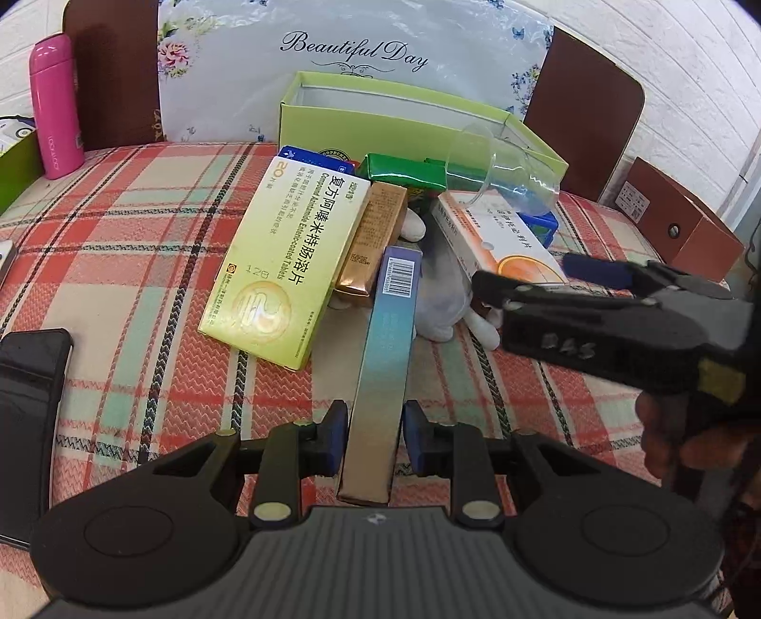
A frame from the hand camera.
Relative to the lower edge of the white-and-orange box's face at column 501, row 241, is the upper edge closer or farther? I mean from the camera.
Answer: farther
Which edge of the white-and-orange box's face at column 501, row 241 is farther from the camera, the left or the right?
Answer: right
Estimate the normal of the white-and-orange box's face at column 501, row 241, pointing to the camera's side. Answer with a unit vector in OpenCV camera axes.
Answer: (0.13, -0.68, -0.72)
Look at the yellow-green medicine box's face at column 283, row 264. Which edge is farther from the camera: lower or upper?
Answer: upper
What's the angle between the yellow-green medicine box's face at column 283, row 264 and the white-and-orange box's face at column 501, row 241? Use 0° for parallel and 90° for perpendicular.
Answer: 35°
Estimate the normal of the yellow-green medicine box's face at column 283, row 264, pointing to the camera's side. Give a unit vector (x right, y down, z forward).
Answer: (0.04, -0.15, -0.99)
